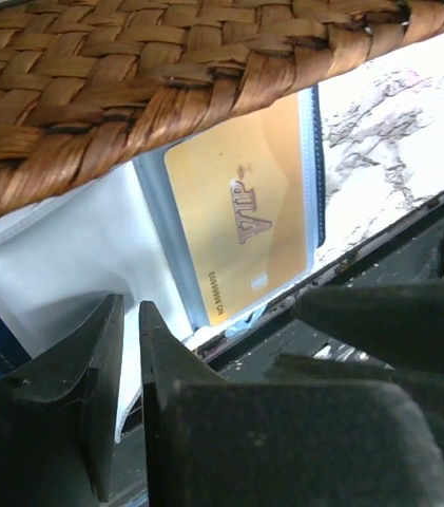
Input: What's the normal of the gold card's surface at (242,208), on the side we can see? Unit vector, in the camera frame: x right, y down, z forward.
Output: [0.58, 0.45, -0.68]
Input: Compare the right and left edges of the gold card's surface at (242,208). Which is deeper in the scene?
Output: Right.
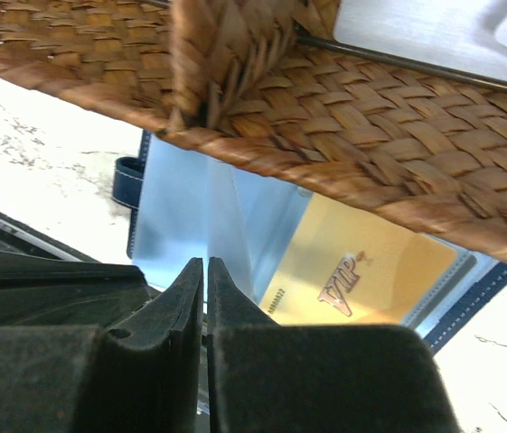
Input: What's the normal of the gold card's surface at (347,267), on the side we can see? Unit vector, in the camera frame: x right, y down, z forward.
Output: [-0.37, 0.42, -0.83]
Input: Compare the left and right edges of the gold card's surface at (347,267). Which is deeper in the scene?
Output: Left.
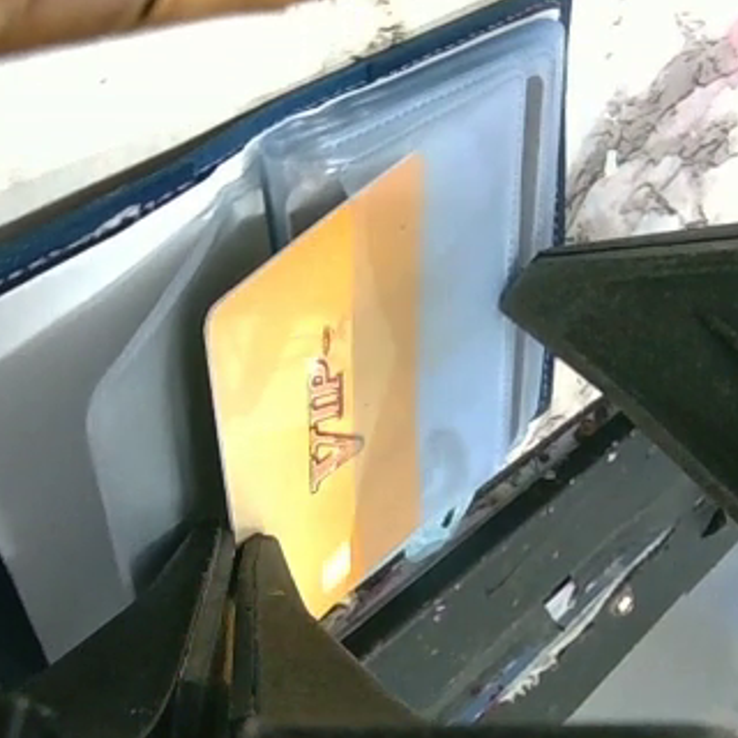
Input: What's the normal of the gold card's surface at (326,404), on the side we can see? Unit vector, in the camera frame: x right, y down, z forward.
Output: [0.81, 0.30, -0.50]
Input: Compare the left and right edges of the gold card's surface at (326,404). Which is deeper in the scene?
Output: Right.
